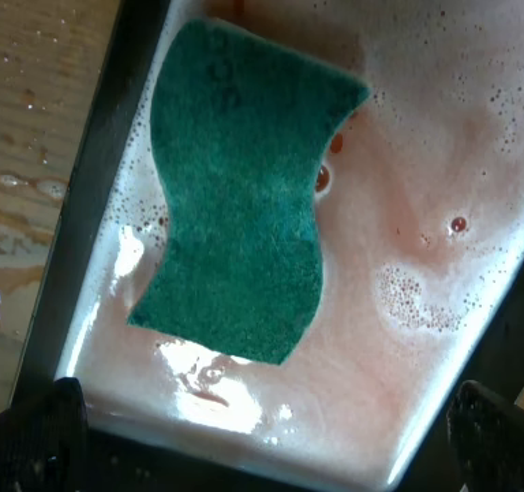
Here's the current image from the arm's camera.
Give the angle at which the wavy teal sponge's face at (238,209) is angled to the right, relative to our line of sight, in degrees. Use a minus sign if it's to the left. -5
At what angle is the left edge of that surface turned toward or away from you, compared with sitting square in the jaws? Away from me by 1 degree.
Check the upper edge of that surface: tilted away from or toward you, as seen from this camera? Toward me.
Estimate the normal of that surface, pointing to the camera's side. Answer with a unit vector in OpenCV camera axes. [-0.04, 0.30, -0.95]
